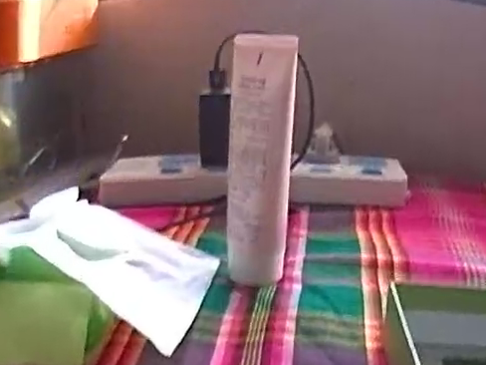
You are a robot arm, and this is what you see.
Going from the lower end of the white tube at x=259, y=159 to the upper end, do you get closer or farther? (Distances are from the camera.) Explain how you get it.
Ends: upper x=266, y=34; lower x=255, y=285
Axis, lower to upper (right, down, forward): [0.01, -0.98, -0.21]
Result: closer

